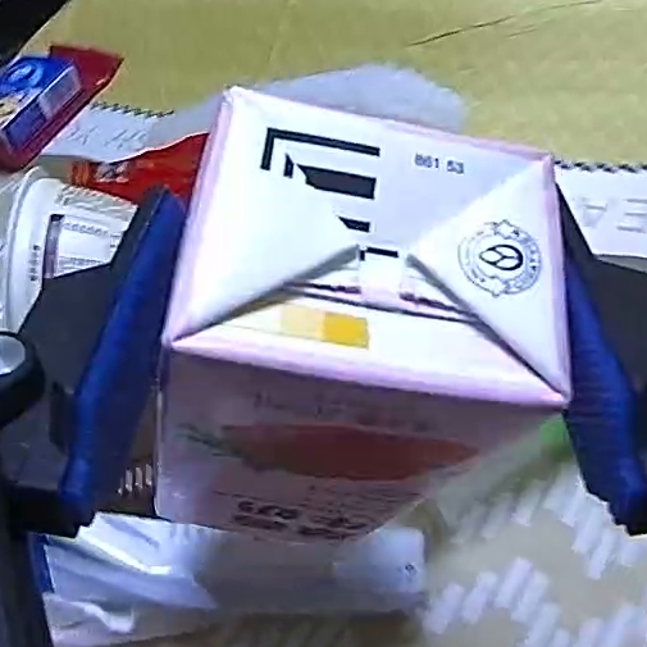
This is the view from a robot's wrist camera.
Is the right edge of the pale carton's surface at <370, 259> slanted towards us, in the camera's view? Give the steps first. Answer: Normal (right, down, forward): [0.15, -0.40, -0.90]
Result: No
